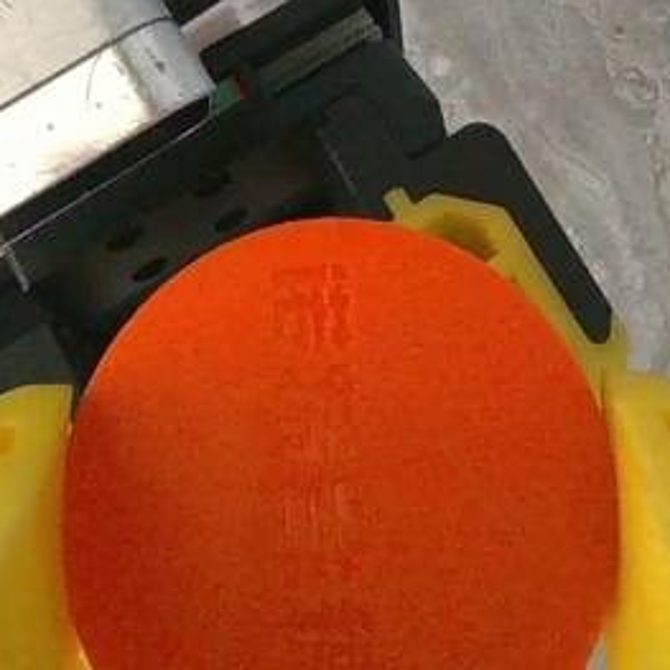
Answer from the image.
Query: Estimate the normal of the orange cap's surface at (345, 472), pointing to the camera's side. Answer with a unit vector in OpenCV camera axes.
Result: (-0.03, -0.15, -0.99)
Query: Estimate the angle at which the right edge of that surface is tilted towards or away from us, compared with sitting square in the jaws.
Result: 1 deg towards
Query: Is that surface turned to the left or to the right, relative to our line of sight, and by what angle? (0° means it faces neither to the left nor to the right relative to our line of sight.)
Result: 1 deg left
